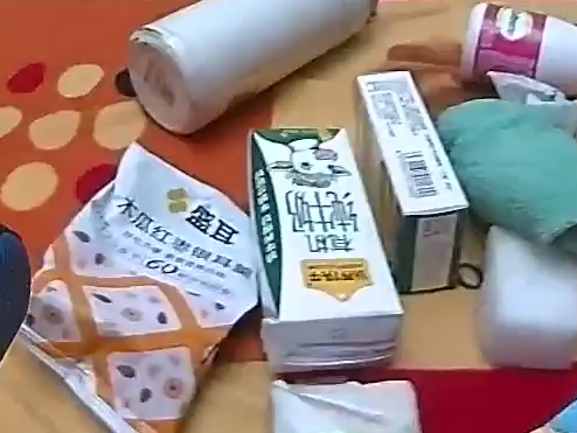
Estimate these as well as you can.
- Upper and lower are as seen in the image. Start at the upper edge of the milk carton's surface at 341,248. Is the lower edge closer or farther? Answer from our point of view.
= closer
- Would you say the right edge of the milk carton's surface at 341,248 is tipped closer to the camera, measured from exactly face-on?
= no
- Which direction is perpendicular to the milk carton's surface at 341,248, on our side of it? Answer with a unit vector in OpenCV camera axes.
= (0.09, -0.73, -0.68)
